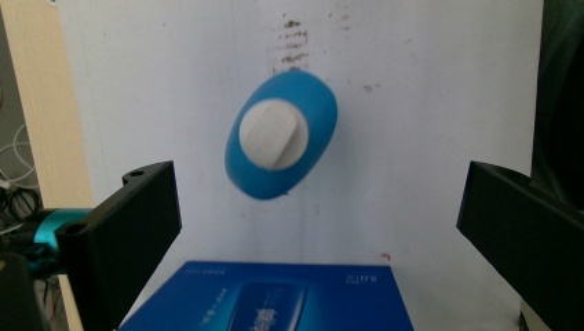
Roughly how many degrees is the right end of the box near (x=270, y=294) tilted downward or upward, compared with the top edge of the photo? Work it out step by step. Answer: Ends: right (x=406, y=290); left (x=126, y=296)
Result: up by 1°
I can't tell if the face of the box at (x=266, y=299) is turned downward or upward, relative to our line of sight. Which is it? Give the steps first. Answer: Normal (right, down, forward): (-0.04, -0.99, -0.17)
Result: up
